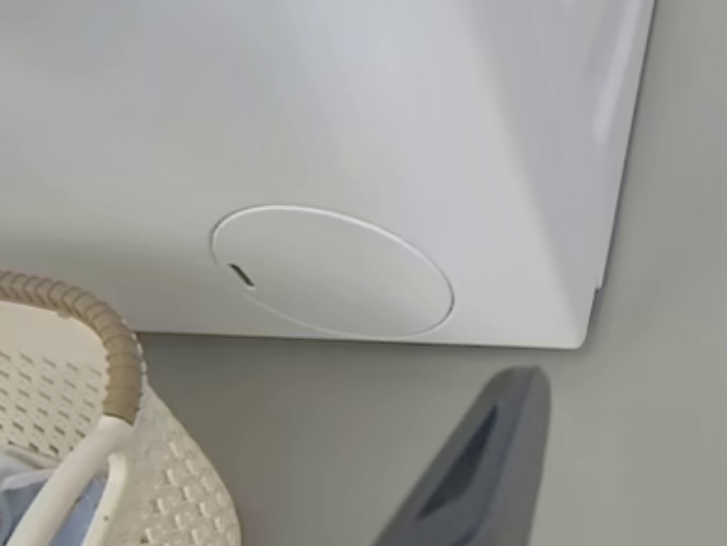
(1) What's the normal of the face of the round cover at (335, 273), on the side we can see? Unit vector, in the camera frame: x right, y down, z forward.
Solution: (-0.26, 0.83, -0.49)
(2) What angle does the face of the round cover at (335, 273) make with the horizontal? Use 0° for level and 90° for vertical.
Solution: 89°.
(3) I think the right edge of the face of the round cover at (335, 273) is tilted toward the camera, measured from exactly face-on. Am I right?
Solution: Yes.
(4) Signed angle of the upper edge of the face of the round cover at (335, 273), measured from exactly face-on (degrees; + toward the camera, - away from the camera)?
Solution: 60
